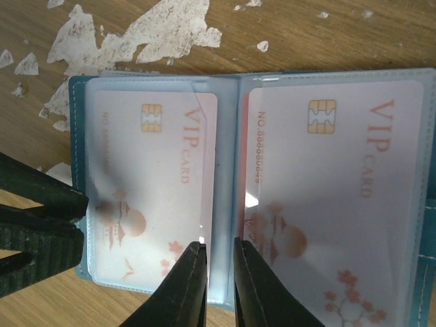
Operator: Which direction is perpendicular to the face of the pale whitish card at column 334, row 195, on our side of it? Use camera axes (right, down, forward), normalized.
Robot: (-0.41, 0.11, -0.90)
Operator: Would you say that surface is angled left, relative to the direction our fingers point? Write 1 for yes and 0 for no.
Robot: 1
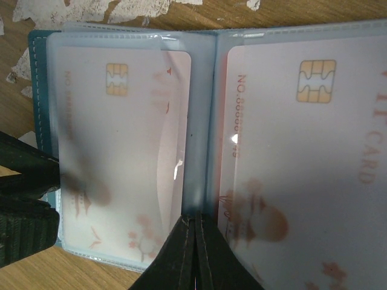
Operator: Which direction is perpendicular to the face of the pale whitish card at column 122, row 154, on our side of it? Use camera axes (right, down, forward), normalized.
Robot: (-0.26, 0.19, -0.95)
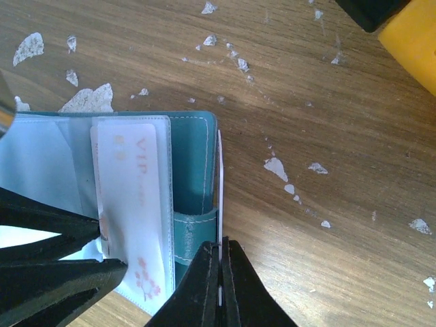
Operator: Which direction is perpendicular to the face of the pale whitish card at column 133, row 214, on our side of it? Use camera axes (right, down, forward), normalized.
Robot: (-0.58, 0.13, -0.80)
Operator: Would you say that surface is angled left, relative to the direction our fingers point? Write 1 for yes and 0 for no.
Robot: 1
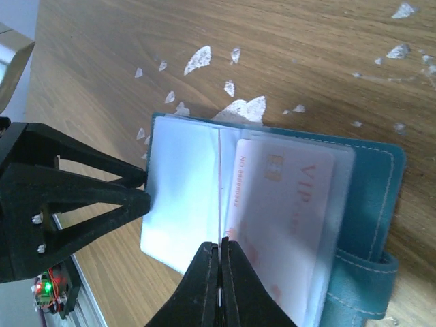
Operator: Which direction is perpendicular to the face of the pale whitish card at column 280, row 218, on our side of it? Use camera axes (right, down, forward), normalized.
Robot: (-0.73, -0.01, -0.68)
